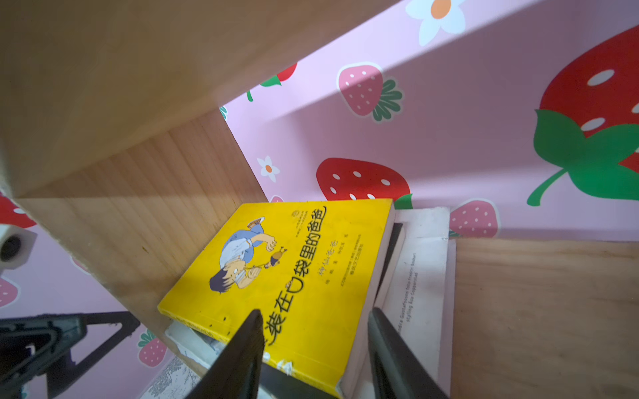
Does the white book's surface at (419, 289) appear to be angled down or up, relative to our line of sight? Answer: Up.
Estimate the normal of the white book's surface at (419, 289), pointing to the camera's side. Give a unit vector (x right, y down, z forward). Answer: (-0.35, -0.81, -0.47)
